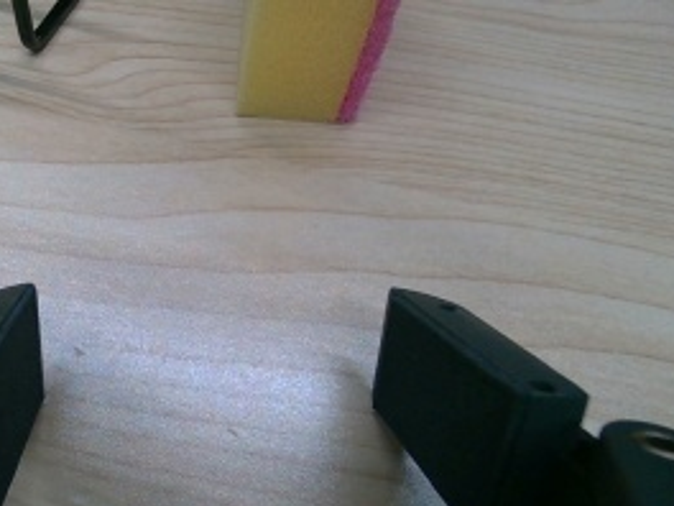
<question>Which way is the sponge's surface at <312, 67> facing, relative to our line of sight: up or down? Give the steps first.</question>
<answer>Normal (right, down, forward): x=0.05, y=0.84, z=-0.55
Result: Down.</answer>
